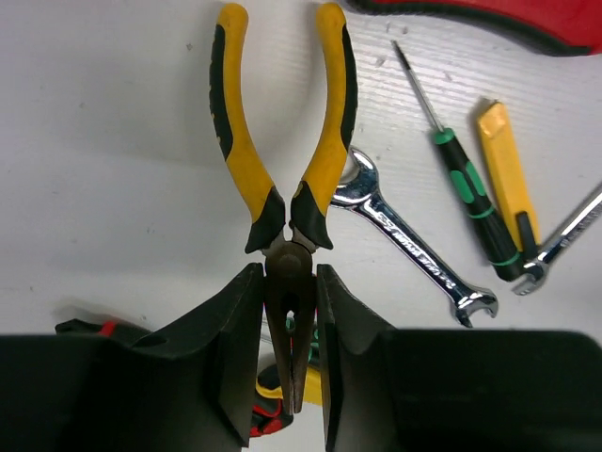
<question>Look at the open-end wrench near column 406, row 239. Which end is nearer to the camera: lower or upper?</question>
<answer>Upper.</answer>
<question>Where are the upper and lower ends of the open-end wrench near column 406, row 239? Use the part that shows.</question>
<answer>column 333, row 165 and column 487, row 322</answer>
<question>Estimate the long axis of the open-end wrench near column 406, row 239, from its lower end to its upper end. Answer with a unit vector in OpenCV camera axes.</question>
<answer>(-0.70, -0.61, -0.38)</answer>
